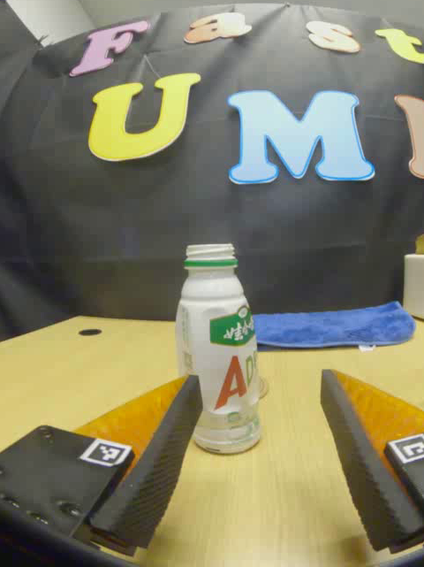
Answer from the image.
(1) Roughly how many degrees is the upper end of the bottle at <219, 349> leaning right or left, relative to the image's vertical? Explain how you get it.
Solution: Ends: upper <206, 244>; lower <237, 452>
Result: 8 degrees left
